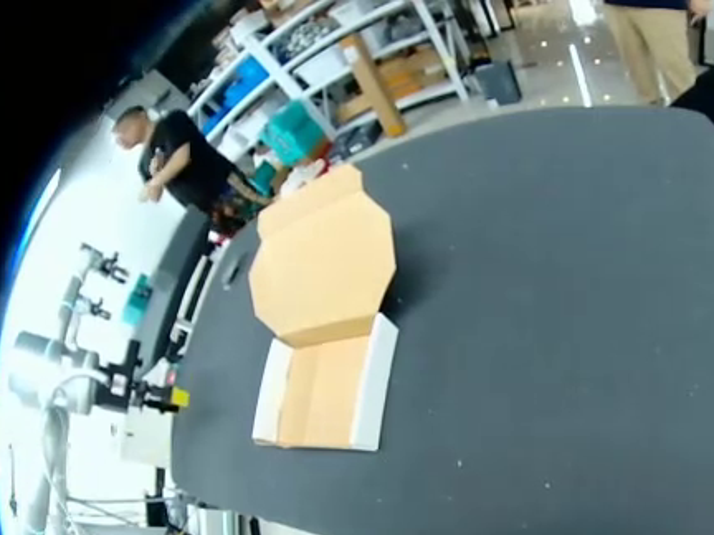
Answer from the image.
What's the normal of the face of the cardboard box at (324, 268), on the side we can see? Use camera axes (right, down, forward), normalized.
(-0.62, 0.08, -0.78)
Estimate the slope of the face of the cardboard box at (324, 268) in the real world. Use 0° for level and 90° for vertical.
38 degrees
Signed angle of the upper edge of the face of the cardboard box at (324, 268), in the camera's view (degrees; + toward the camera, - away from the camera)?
7
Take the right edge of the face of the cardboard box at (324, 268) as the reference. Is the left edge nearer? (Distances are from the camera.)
no
